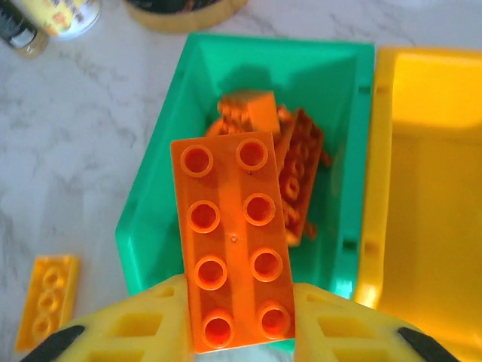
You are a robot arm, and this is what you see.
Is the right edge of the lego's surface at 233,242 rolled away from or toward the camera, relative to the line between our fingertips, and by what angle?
1° away
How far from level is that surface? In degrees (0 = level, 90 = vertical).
16°
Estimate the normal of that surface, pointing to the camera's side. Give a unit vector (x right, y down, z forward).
(0.01, -0.15, -0.99)
